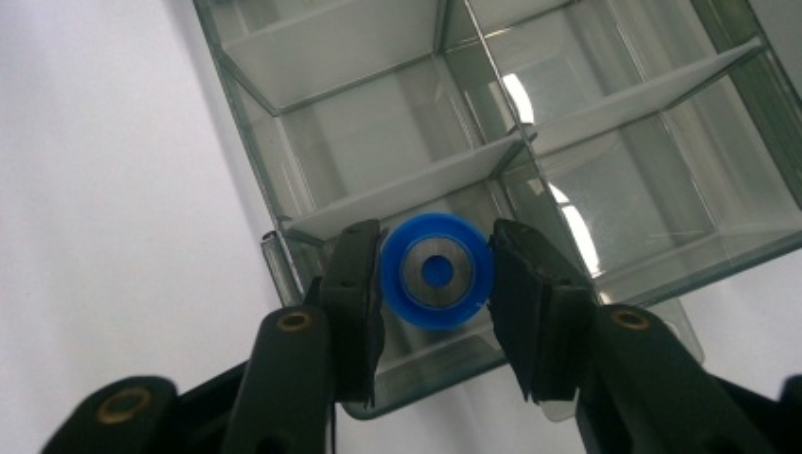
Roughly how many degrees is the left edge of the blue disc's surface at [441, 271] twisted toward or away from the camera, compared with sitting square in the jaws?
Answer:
0 degrees
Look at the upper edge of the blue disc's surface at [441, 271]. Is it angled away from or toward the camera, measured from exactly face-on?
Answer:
Toward
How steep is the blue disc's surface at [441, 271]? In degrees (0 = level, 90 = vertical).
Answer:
10 degrees
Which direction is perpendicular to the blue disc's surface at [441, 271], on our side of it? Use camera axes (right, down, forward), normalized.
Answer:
[0.02, 0.07, -1.00]
